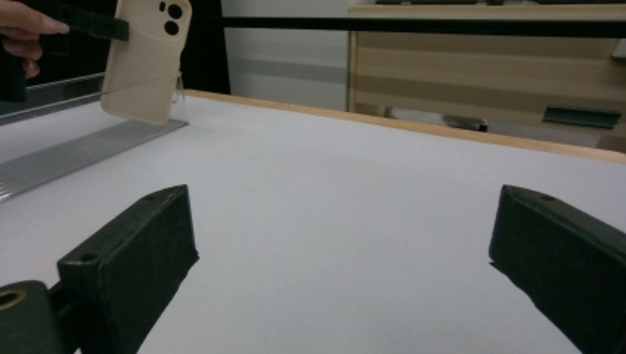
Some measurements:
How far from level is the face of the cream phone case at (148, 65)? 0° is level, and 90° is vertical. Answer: 72 degrees
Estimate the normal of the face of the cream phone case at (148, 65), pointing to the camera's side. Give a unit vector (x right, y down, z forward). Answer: [0.34, 0.17, -0.93]
